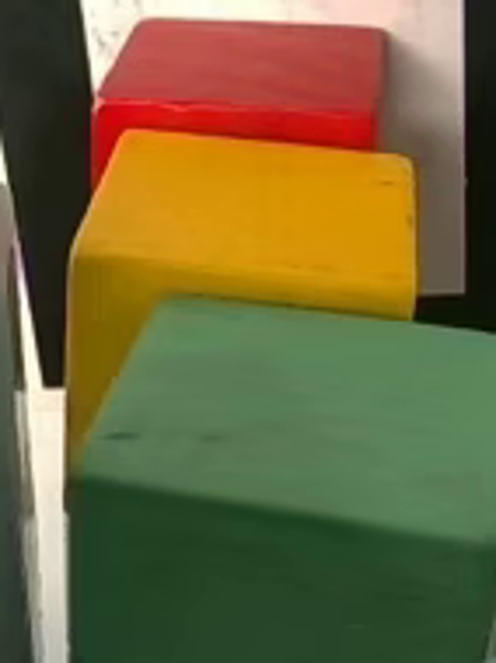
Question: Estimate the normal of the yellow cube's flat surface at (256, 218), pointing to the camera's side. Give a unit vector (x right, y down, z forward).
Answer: [0.04, -0.85, -0.53]

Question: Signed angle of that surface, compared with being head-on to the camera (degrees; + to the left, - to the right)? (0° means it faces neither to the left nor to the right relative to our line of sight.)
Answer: -4

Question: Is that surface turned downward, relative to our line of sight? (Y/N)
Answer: N

